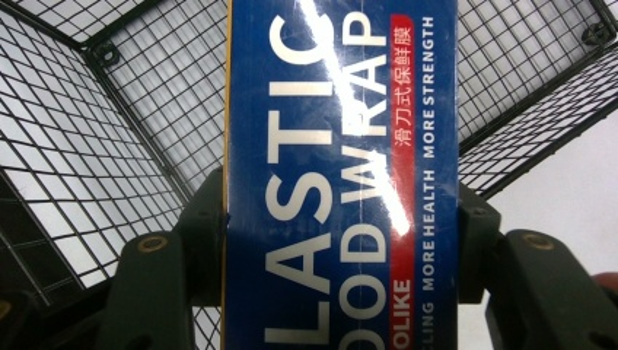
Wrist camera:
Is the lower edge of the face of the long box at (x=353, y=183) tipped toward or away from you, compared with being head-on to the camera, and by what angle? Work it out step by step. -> Normal (right, down, forward): [-0.01, -0.07, -1.00]
Result: 3 deg toward me
